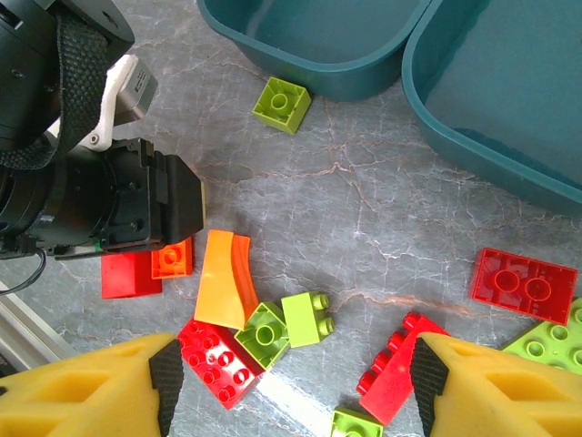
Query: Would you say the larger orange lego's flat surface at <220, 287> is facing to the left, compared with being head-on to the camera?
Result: yep
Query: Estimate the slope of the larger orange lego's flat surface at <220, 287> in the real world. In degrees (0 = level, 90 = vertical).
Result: 1°
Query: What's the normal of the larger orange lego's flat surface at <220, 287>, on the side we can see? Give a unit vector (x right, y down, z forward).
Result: [-0.29, -0.18, -0.94]
